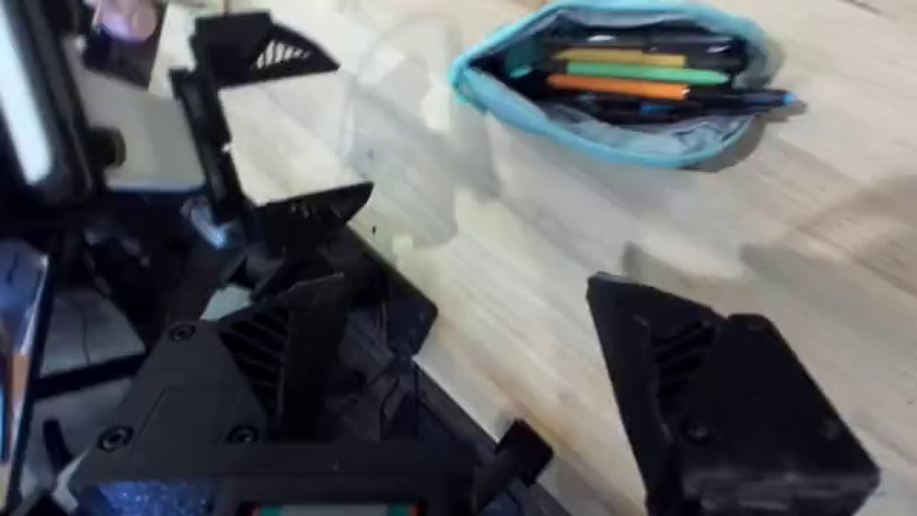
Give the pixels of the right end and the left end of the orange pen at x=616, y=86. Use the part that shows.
x=688, y=92 and x=547, y=80
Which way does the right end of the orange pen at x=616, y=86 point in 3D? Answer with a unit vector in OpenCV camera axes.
[0.70, 0.29, -0.65]
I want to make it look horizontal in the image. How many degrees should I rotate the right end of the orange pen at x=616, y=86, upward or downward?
turn it upward by 5 degrees
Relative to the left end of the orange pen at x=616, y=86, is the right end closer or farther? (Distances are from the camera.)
closer
